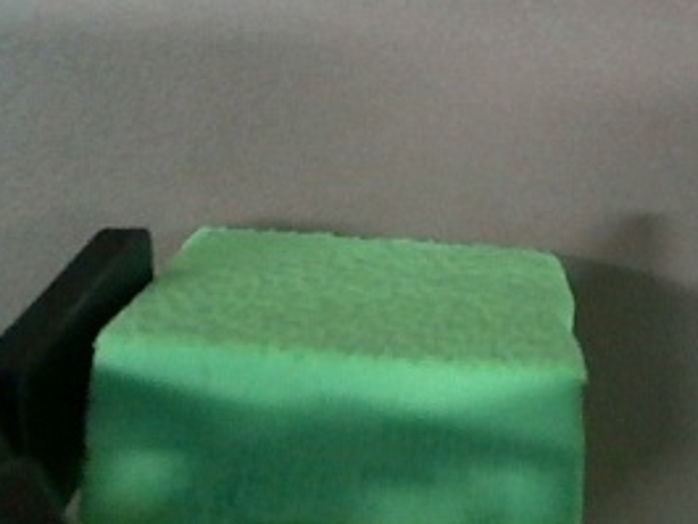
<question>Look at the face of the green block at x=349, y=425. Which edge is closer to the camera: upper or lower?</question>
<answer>the upper edge</answer>
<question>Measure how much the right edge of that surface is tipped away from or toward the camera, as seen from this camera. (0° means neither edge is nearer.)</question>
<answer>toward the camera by 6 degrees</answer>
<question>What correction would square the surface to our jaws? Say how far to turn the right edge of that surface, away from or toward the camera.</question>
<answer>turn it toward the camera by 4 degrees</answer>
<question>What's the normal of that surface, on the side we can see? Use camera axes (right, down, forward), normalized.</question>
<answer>(-0.10, 0.27, -0.96)</answer>
